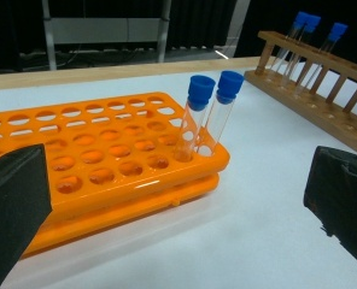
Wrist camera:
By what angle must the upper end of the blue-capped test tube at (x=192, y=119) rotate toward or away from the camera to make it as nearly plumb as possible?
Turn it 7 degrees away from the camera
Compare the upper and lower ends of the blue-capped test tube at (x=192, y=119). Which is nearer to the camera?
The upper end
